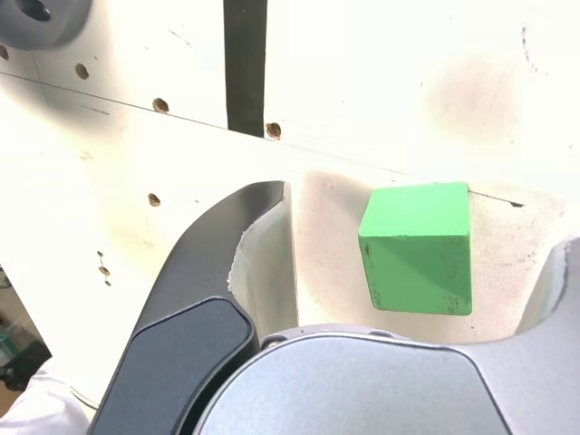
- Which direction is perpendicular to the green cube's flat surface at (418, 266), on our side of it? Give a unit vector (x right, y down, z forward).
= x=-0.36, y=0.51, z=-0.78
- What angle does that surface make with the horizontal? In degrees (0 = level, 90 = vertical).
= 2 degrees
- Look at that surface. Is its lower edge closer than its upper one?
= No
